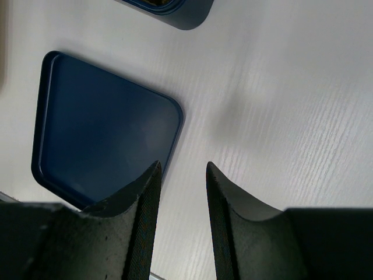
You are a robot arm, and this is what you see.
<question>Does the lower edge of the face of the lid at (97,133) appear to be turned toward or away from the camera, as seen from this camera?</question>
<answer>Away from the camera.</answer>
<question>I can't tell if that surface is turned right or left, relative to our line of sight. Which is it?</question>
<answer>Left.</answer>
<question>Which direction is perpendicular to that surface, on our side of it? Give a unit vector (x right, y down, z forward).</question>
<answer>[-0.34, 0.23, -0.91]</answer>
